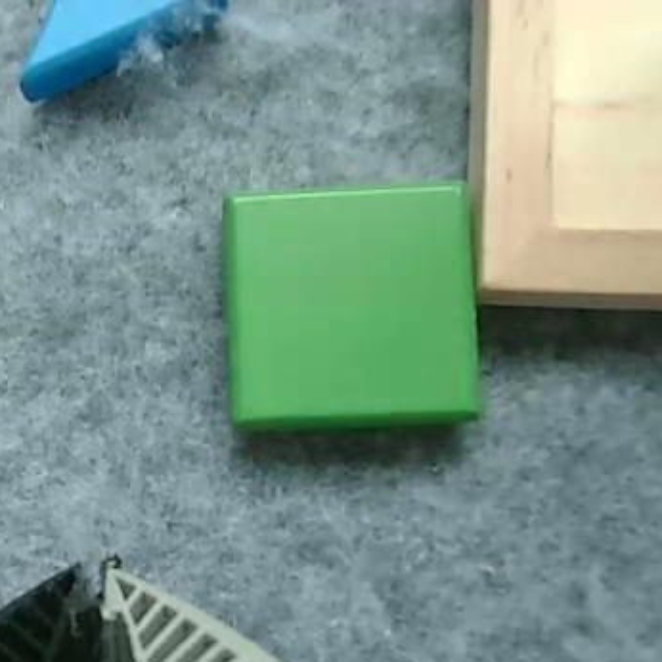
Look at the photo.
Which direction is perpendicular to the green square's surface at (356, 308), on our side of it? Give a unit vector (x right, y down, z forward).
(0.14, -0.21, -0.97)
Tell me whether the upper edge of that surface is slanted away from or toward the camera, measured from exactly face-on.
away
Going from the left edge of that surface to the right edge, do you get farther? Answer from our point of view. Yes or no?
yes
